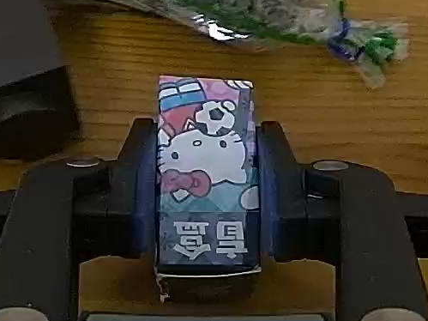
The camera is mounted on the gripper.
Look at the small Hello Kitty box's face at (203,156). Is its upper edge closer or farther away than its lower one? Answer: farther away
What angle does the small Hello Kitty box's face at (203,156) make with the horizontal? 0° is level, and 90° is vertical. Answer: 4°
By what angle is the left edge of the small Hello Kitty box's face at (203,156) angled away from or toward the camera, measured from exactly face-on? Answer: 1° toward the camera
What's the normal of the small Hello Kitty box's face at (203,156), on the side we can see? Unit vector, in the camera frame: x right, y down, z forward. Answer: [0.04, -0.38, -0.92]
